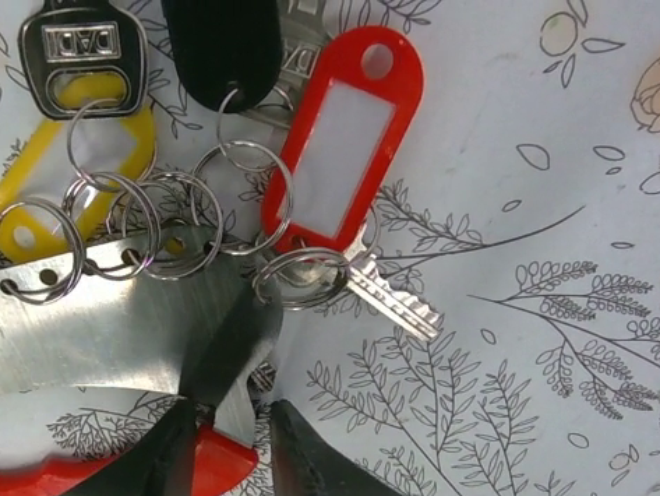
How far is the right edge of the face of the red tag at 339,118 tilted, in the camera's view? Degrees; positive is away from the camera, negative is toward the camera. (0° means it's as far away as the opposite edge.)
8

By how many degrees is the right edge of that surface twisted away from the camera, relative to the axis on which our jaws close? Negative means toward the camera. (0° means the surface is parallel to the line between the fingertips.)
-1

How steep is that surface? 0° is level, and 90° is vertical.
2 degrees

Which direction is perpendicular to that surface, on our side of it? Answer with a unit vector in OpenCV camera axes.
[0.12, 0.30, -0.95]

